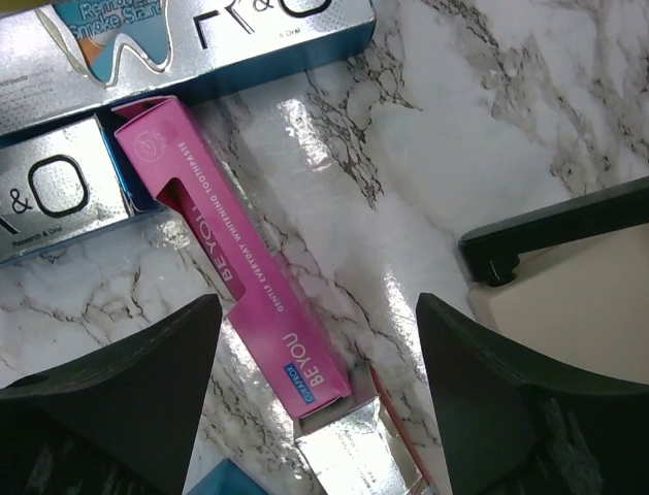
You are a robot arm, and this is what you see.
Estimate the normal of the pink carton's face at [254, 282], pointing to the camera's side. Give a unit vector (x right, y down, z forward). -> (-0.01, 0.10, -0.99)
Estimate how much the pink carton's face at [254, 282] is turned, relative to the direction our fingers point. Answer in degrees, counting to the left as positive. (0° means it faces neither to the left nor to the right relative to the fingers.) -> -1
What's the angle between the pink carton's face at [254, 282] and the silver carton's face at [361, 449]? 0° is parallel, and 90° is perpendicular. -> 3 degrees
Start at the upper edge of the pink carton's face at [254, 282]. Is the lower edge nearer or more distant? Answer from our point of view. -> More distant
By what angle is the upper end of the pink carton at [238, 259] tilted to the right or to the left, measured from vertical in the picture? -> 32 degrees to the left
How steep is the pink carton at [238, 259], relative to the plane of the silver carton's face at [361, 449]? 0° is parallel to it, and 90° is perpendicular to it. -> 1 degree
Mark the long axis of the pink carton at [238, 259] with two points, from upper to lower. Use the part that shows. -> [137, 98] and [332, 406]
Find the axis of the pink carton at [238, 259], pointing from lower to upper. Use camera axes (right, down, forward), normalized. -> (-0.52, -0.85, -0.07)
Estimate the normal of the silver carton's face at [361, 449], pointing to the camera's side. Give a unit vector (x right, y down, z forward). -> (0.03, 0.08, -1.00)
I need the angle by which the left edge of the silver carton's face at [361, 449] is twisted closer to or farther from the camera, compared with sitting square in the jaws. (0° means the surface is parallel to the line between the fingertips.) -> 3 degrees closer to the camera
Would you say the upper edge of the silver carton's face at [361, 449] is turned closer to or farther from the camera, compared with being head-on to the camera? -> Closer to the camera
